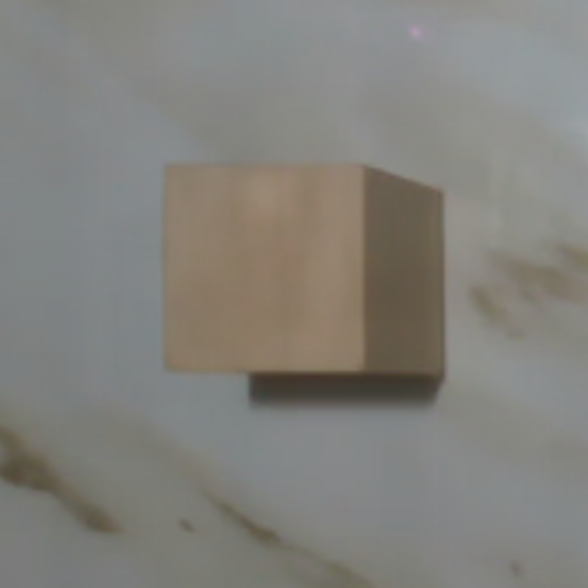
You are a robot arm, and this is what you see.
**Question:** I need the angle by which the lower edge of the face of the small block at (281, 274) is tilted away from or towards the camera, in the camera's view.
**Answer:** Towards by 6 deg.

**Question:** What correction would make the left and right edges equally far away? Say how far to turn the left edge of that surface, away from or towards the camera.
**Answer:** Turn it towards the camera by 28 deg.

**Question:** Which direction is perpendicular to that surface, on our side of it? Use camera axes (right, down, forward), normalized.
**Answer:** (-0.46, -0.08, -0.89)

